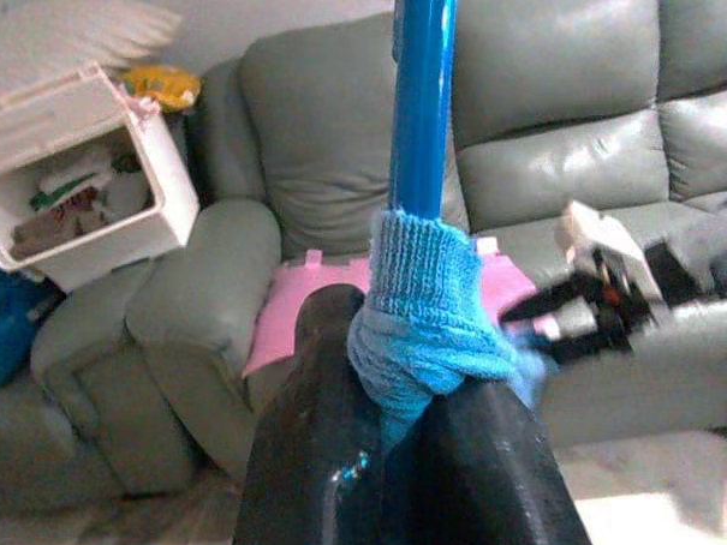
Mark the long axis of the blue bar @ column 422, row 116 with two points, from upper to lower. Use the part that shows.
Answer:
column 428, row 0 and column 416, row 218
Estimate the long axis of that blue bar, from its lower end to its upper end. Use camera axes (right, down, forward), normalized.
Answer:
x=0.05, y=-1.00, z=-0.02
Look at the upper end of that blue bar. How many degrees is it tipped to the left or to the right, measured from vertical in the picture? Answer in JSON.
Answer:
{"direction": "right", "degrees": 3}
